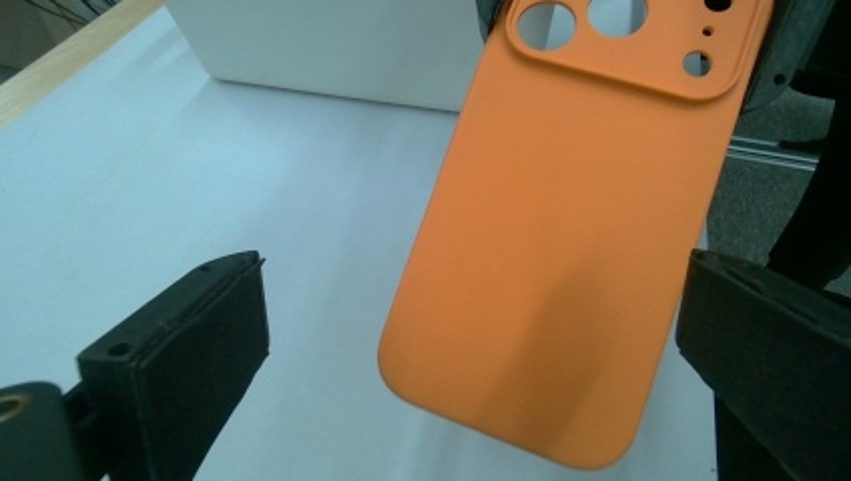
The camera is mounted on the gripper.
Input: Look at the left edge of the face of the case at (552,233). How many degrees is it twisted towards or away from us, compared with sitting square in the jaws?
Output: away from us by 7°
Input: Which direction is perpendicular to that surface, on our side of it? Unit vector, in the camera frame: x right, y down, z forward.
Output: x=-0.13, y=-0.09, z=-0.99
